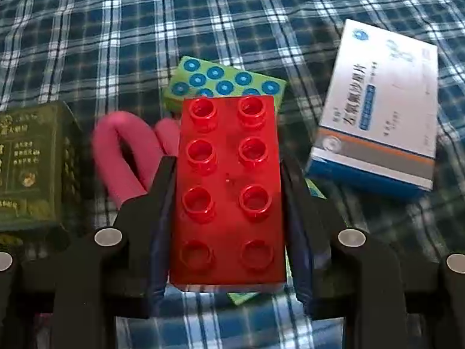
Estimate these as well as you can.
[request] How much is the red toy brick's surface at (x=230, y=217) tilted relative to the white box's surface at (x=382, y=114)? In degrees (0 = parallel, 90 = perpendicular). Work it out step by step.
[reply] Normal (right, down, forward): [-0.03, -0.38, -0.92]
Other normal: [0.00, -0.39, -0.92]
Result: 2 degrees
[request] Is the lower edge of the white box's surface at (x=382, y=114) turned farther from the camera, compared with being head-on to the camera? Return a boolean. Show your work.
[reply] Normal (right, down, forward): [0.00, -0.39, -0.92]
Result: false
